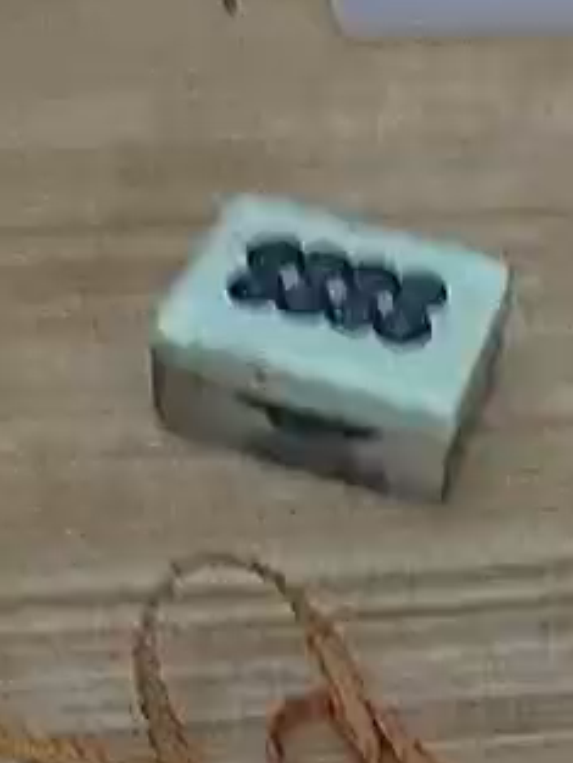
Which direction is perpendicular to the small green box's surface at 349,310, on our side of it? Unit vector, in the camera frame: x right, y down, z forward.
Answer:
x=0.01, y=-0.68, z=-0.73
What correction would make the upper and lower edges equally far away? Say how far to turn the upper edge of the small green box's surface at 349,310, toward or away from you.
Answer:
Turn it 46 deg toward me.
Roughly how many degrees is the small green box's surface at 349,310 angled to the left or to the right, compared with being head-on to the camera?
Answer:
3 deg to the right.
